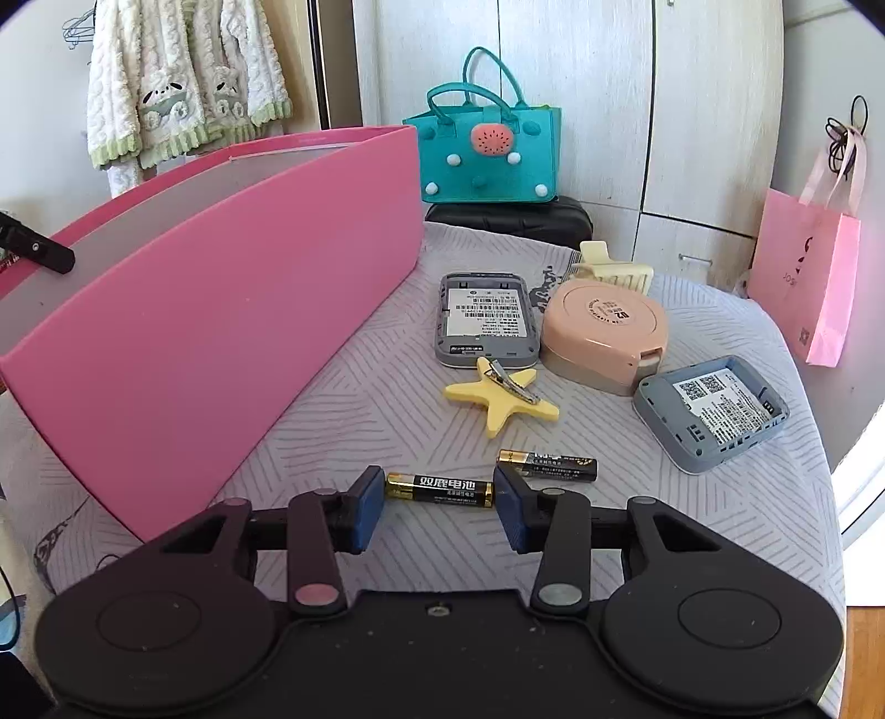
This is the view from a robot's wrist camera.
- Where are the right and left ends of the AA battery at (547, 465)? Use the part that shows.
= (597, 473) and (498, 457)
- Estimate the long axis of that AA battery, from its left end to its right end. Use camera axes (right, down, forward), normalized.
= (0.97, 0.14, -0.18)
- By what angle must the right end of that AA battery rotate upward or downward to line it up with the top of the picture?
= Turn it upward by 9 degrees.
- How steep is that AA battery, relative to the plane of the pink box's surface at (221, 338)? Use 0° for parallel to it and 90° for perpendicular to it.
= 82 degrees.
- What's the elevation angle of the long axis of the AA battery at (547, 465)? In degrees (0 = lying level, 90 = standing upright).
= 1 degree.
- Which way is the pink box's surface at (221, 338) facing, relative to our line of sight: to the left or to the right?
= To the right.
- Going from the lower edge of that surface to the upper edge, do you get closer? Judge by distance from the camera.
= Yes.
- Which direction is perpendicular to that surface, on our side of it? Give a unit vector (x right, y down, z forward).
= (0.93, 0.21, -0.30)
